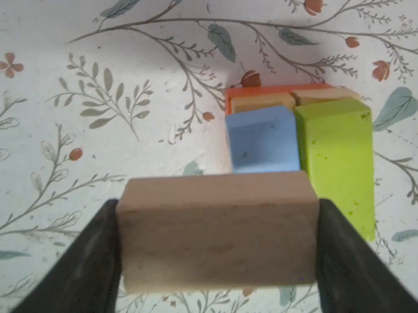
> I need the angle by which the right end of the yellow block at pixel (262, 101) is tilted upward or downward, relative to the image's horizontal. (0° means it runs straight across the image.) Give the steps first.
Ends: right (294, 97); left (230, 106)
Result: 8 degrees upward.
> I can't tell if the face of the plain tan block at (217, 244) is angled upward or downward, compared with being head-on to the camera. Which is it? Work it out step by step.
Normal (right, down, forward): [0.00, 0.49, -0.87]
Result: Downward.
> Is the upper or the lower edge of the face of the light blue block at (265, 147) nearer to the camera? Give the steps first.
Normal (right, down, forward): [0.03, 0.43, -0.90]
Result: The upper edge.
